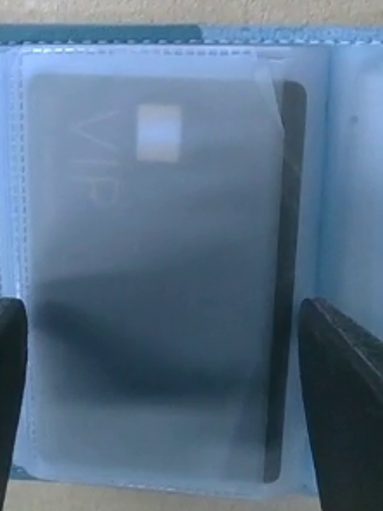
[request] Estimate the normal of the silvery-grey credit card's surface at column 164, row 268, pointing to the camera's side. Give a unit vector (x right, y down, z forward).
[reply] (-0.10, 0.25, -0.96)
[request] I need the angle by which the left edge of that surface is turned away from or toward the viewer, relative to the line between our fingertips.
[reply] away from the viewer by 7°
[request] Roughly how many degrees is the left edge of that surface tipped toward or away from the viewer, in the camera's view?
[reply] away from the viewer by 8°
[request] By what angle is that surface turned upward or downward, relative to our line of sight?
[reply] downward by 16°
